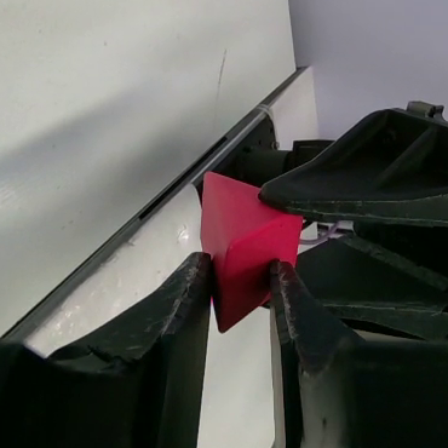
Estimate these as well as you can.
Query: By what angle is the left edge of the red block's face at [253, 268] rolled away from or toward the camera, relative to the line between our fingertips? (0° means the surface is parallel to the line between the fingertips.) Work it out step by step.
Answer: Normal (right, down, forward): (0.64, 0.29, -0.71)
Line between the fingertips: (1.00, 0.01, -0.08)
Result: toward by 44 degrees
